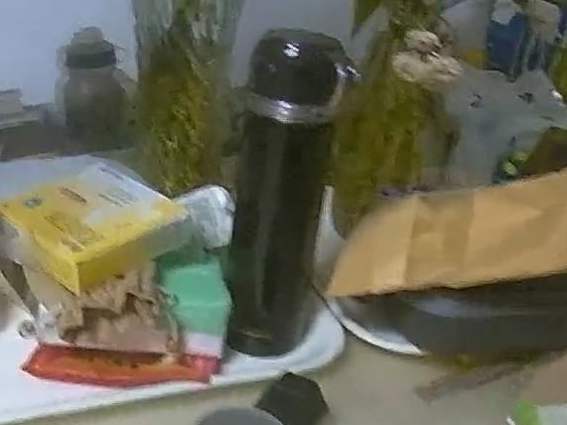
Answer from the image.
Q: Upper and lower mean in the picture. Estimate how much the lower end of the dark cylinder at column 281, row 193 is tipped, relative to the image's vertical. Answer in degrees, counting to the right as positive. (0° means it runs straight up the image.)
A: -8
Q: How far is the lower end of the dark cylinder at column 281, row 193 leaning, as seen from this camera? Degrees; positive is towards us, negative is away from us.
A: -26
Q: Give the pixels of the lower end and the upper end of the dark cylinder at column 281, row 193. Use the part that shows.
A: column 259, row 356 and column 304, row 31
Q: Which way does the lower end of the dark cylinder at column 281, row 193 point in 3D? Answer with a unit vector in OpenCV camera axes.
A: (-0.12, 0.89, 0.44)
